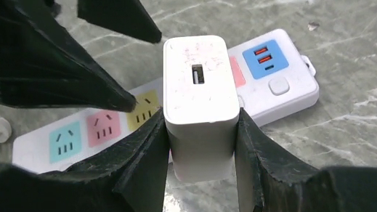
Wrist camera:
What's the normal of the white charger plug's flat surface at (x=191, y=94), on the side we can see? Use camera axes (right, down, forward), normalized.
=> x=-0.05, y=-0.60, z=-0.80
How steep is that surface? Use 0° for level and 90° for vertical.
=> 20 degrees
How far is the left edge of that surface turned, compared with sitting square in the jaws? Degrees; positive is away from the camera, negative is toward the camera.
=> -1
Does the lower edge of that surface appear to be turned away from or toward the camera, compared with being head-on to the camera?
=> toward the camera
